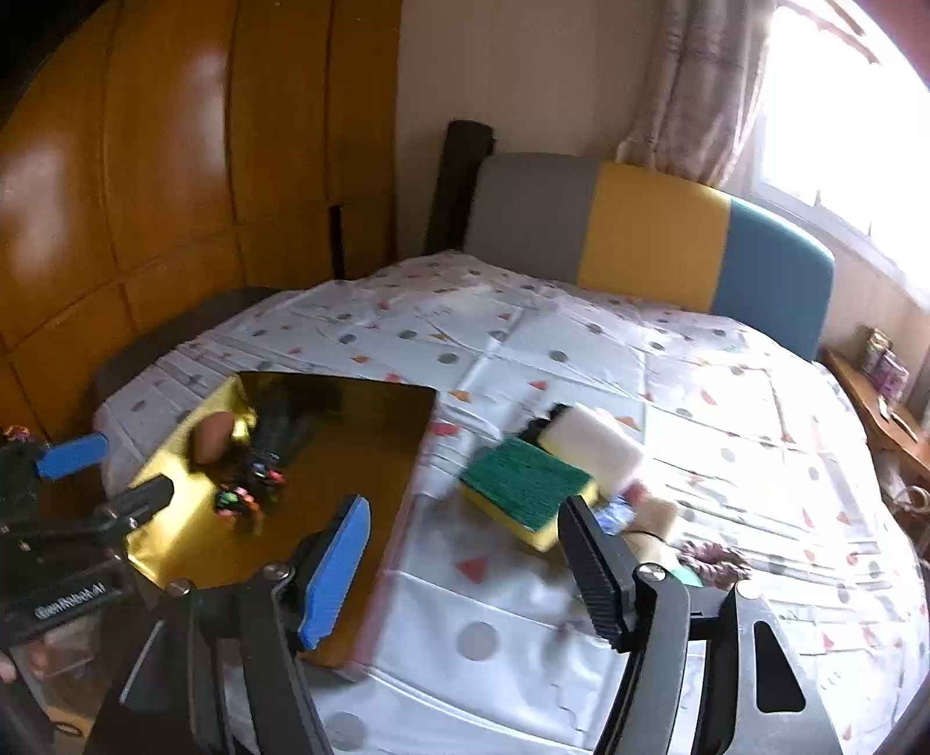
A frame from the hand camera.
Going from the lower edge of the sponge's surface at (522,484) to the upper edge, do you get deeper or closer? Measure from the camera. Deeper.
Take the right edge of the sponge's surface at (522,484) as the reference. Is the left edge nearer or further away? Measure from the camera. Further away.
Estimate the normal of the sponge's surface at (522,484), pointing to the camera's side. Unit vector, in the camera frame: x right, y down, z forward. (-0.25, -0.85, -0.46)
